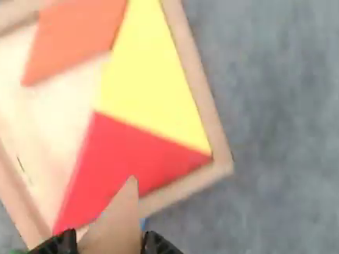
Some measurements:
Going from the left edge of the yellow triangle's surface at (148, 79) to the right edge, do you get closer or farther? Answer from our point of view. farther
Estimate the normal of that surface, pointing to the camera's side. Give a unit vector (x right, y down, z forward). x=0.35, y=0.03, z=-0.94
